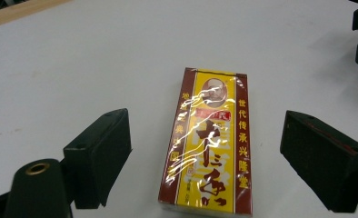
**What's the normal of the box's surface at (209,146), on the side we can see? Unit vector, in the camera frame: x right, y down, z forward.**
x=-0.02, y=-0.57, z=-0.82

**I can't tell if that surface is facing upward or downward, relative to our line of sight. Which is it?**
upward

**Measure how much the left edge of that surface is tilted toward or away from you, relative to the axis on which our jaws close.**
1° toward me

